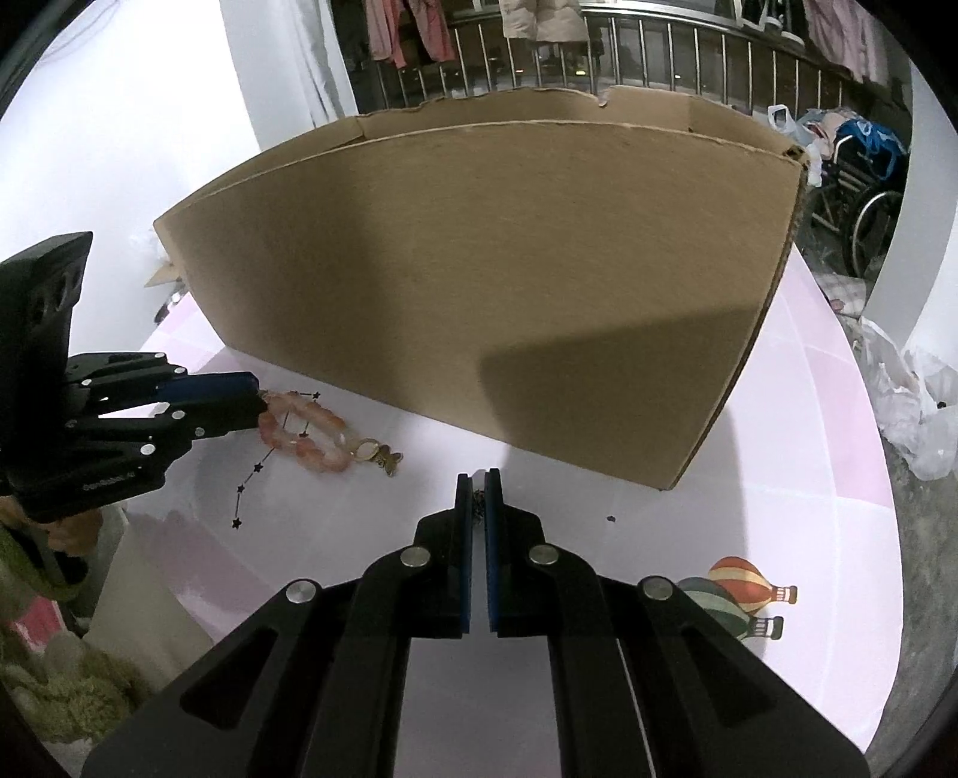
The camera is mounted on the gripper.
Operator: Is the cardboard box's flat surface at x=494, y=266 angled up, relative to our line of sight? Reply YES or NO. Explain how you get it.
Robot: Normal (right, down, forward): [-0.42, 0.74, -0.52]
Result: NO
